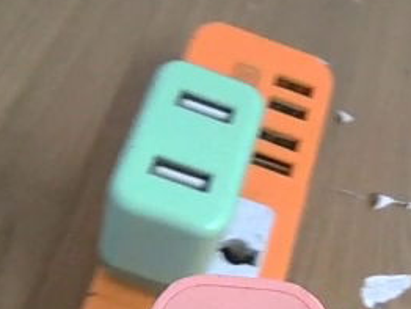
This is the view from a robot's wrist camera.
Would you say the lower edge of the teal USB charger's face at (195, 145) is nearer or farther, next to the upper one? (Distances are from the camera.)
Nearer
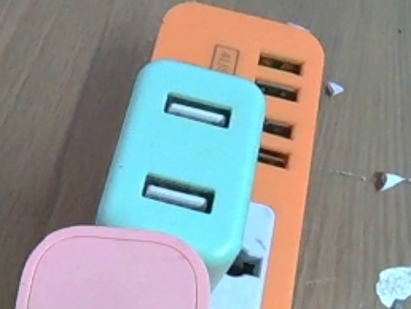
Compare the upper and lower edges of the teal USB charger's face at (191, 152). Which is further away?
The upper edge
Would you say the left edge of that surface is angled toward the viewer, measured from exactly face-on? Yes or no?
Yes
